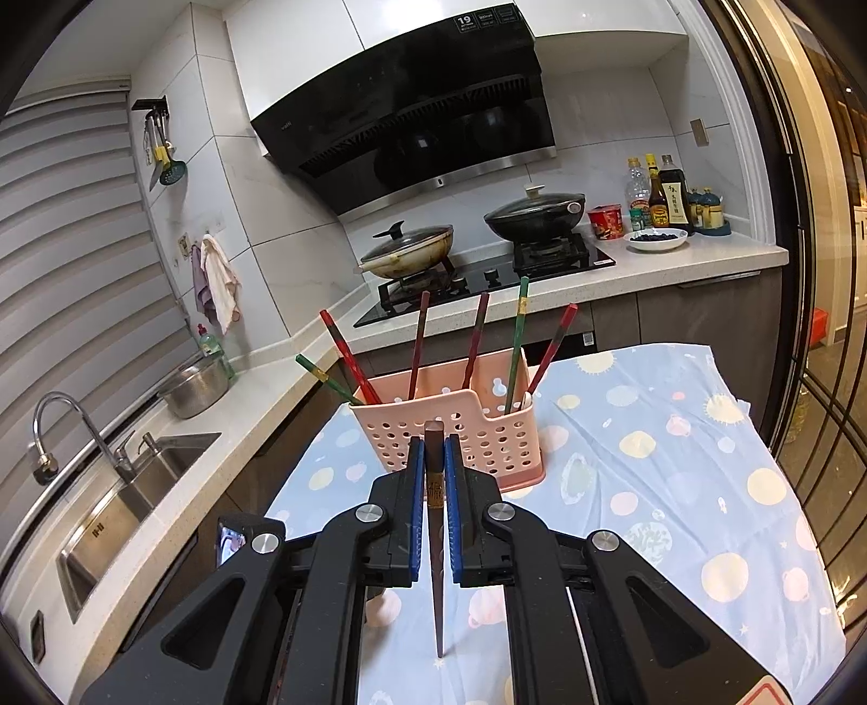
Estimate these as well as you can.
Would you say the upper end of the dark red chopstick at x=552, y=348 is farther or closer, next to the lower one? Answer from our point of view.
closer
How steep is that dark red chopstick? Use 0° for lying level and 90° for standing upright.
57°
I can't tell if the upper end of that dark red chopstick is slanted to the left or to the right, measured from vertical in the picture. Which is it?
right
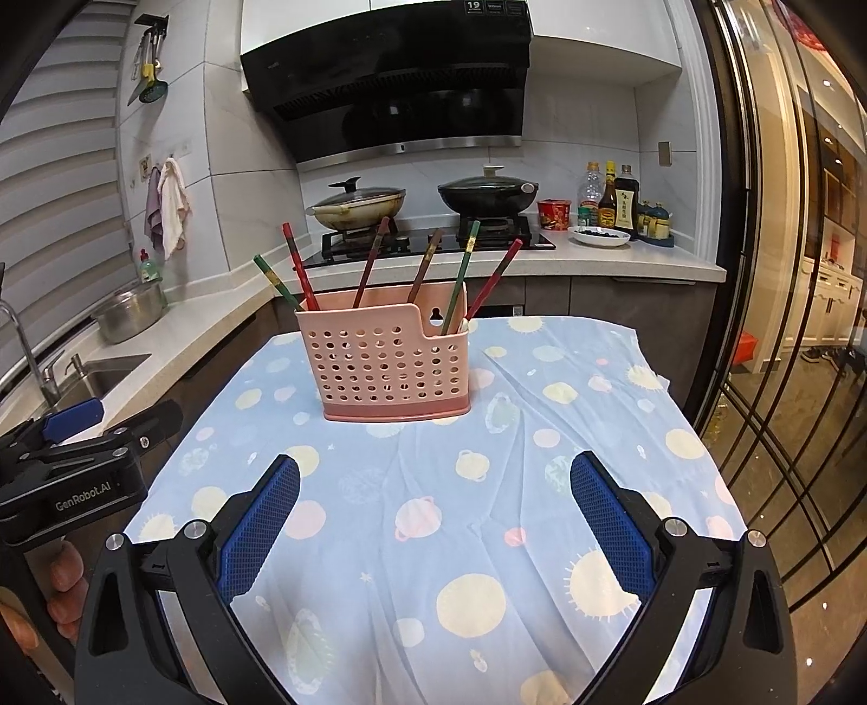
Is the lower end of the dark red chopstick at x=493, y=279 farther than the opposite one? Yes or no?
yes
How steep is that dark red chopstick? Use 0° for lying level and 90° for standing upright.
57°
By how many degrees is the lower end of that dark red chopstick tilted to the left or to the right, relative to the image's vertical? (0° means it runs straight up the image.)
34° left
